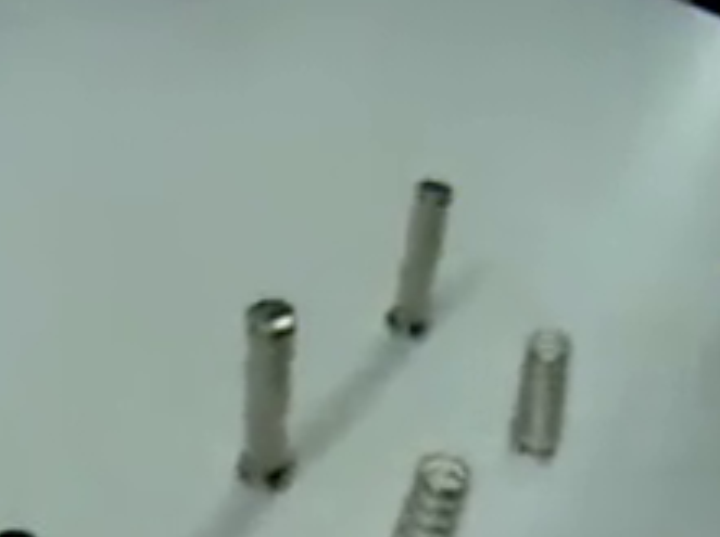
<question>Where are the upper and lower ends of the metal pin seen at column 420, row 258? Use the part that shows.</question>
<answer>column 434, row 180 and column 406, row 336</answer>
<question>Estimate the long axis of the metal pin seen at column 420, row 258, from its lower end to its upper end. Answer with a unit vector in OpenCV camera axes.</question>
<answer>(0.10, -0.82, -0.57)</answer>
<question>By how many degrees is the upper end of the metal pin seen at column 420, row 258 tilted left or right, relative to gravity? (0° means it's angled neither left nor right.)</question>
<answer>Left by 2 degrees.</answer>
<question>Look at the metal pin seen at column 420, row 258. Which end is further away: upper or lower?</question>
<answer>Lower.</answer>
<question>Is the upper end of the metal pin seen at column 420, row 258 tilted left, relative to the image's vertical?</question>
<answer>No.</answer>
